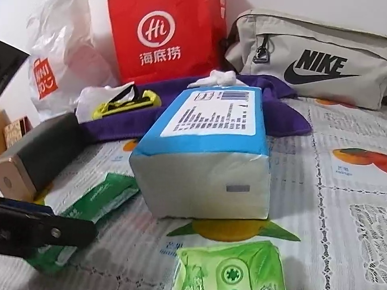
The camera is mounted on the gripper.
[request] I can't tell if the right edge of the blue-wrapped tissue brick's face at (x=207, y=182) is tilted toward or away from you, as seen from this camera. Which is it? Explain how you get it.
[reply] Normal (right, down, forward): x=-0.19, y=0.46, z=-0.87
Result: Toward me.
